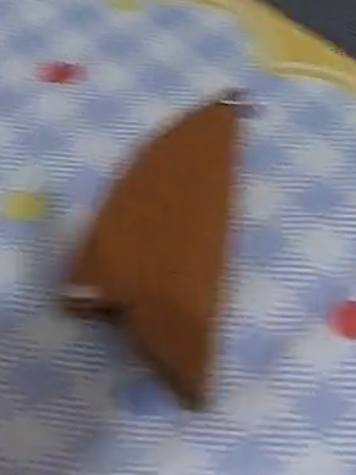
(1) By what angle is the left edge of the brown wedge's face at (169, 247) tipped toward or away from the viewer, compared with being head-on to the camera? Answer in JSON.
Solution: {"direction": "none", "degrees": 0}
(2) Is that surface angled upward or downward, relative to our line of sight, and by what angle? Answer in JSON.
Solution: {"direction": "up", "degrees": 38}
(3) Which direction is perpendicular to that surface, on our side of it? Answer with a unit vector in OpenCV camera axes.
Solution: [0.01, -0.63, -0.78]
